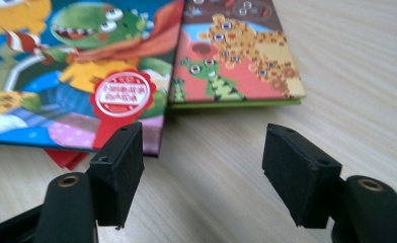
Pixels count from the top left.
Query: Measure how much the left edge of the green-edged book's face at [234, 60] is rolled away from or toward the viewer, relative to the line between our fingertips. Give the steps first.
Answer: Normal (right, down, forward): x=0.02, y=-0.49, z=-0.87
Line between the fingertips: x=1.00, y=0.01, z=0.08
Result: 3° away.
